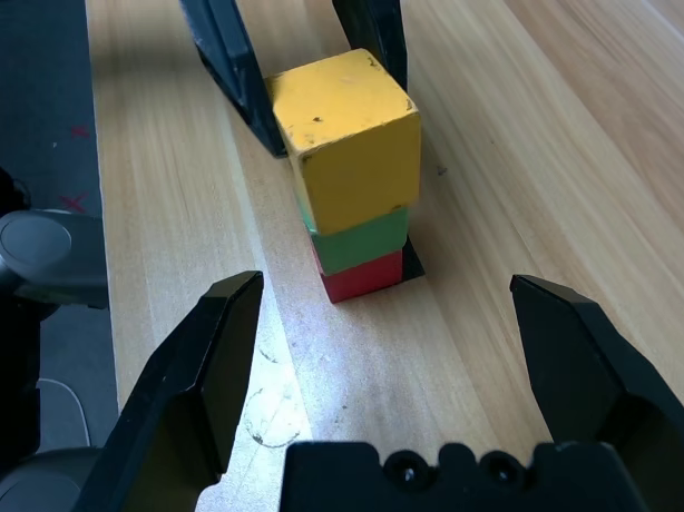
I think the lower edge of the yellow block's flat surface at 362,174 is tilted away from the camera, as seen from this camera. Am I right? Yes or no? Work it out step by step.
Normal (right, down, forward): x=0.36, y=0.67, z=-0.65
Result: Yes.
